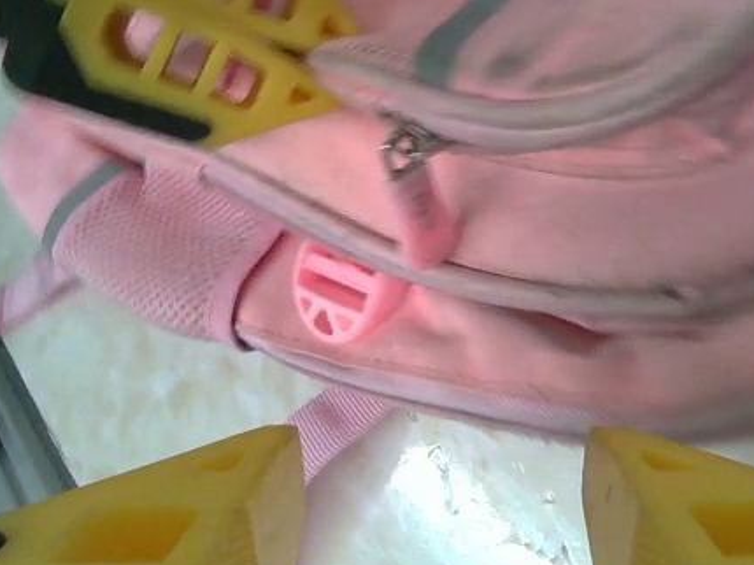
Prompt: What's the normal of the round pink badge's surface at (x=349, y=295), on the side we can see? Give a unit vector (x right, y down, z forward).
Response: (-0.66, 0.18, -0.73)

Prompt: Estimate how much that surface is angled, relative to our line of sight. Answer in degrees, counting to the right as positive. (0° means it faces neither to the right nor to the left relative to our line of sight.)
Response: -45

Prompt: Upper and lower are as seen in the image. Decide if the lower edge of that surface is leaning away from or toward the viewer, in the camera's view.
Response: away from the viewer

